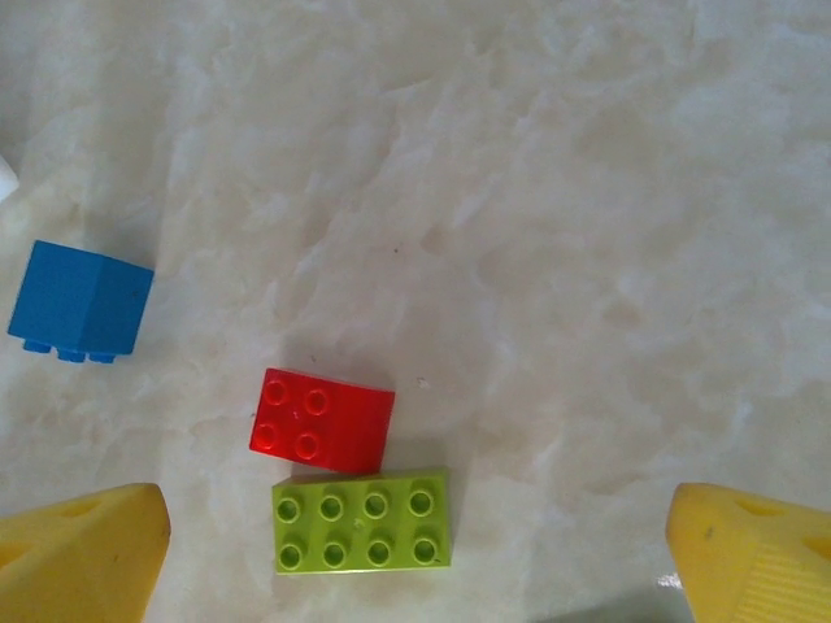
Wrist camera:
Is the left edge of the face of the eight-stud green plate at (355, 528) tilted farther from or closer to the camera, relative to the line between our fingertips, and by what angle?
8° farther from the camera.
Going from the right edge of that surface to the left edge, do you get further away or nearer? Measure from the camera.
Further away.
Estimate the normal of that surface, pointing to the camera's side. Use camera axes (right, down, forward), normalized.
[-0.13, -0.19, -0.97]
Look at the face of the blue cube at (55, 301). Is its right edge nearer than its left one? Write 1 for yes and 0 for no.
1
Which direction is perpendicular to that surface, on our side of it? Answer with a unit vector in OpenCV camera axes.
[-0.10, -0.14, -0.98]
